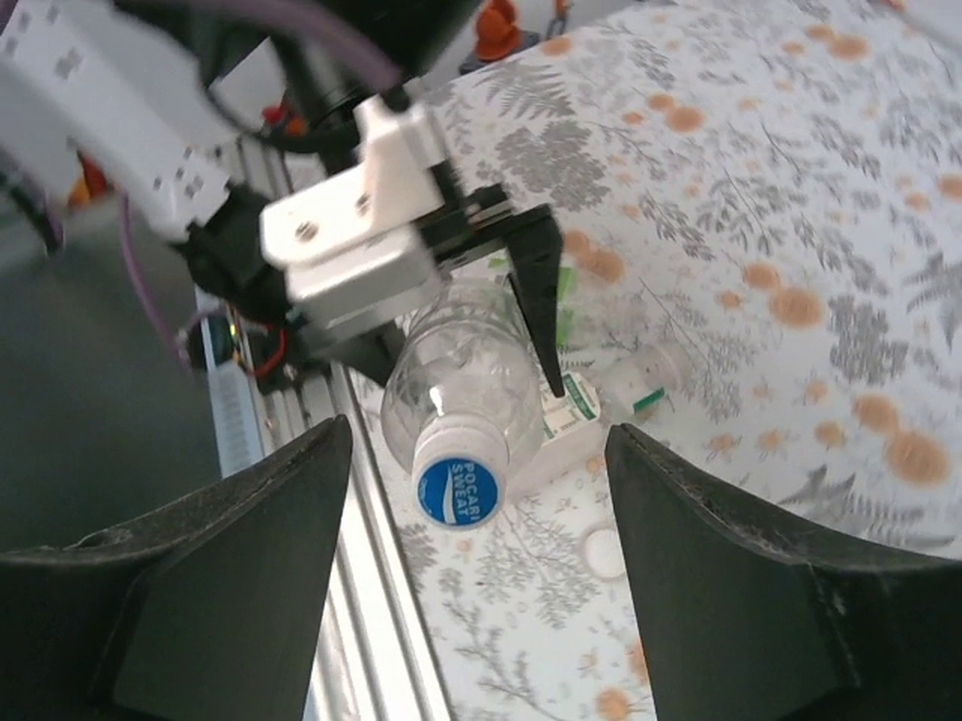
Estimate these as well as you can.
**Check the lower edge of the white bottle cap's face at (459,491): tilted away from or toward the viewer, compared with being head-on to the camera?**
Away.

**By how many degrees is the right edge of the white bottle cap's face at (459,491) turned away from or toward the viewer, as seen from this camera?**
3° toward.

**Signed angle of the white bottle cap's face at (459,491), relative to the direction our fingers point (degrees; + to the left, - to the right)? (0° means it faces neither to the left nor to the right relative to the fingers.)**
0

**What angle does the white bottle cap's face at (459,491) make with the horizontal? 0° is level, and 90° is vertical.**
48°.

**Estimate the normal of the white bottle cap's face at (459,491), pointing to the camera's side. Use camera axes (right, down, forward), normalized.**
[-0.01, 0.29, -0.96]

